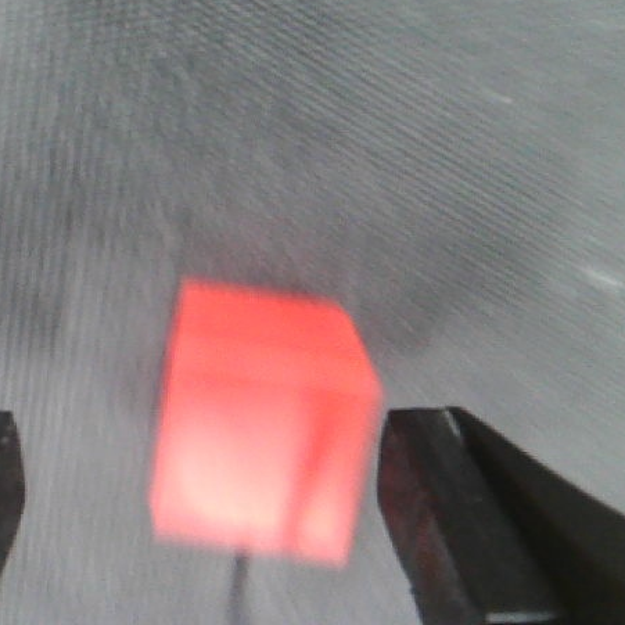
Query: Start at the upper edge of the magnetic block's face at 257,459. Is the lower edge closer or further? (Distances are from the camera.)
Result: further
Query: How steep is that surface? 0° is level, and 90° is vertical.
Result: 9°
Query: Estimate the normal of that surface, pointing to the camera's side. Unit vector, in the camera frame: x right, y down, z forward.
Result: (0.16, 0.21, -0.96)
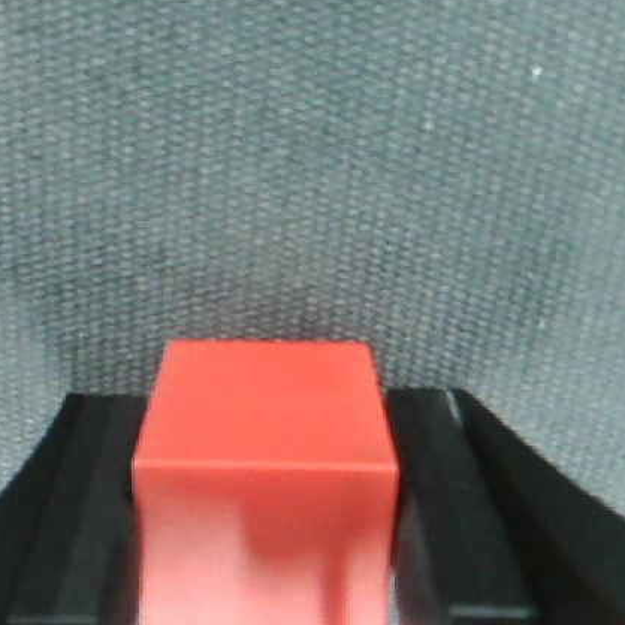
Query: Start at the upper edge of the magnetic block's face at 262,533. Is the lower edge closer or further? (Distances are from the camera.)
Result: further
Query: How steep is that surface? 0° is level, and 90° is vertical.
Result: 2°
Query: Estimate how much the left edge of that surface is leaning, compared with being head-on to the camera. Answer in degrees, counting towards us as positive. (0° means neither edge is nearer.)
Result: 0
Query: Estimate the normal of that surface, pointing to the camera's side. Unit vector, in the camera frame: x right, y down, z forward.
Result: (0.07, 0.42, -0.91)
